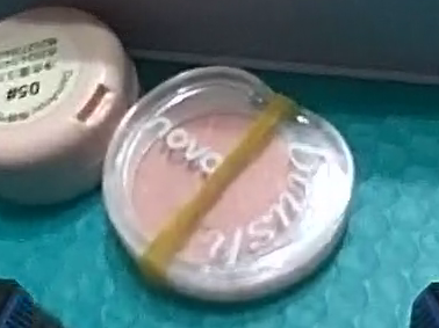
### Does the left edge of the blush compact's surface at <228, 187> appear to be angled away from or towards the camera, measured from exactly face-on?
Away from the camera

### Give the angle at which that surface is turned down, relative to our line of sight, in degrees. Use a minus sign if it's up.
-28

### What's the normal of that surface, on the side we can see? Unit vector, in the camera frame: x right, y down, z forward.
(-0.16, -0.49, -0.86)

